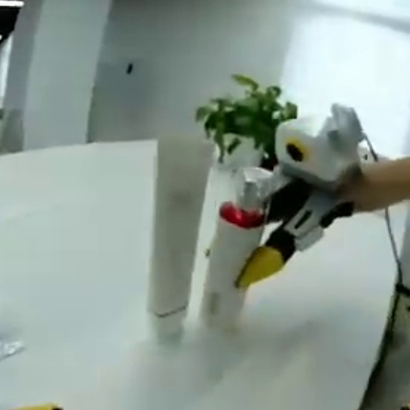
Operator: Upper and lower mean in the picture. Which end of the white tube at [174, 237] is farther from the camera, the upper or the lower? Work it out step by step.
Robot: Ends: upper [188, 137]; lower [165, 337]
Axis, lower to upper (right, down, forward): (0.15, -0.95, -0.27)
Result: The lower end.
